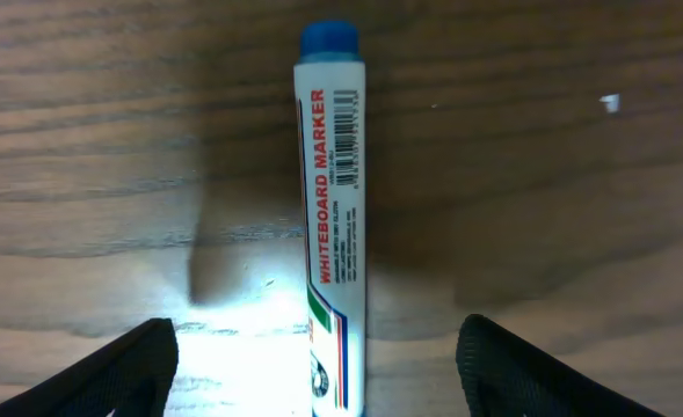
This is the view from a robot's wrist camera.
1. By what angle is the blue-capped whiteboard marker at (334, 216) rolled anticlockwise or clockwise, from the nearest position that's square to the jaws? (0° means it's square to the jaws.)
Anticlockwise by 2 degrees.
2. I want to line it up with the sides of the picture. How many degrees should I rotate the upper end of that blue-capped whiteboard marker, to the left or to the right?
Turn it to the right by 1 degree.
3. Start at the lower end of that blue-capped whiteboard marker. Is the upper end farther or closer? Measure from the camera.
Closer.
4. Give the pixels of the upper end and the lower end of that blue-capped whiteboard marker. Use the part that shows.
(330, 21) and (337, 416)
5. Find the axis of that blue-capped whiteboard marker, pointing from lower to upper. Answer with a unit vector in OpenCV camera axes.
[-0.01, -0.96, -0.26]
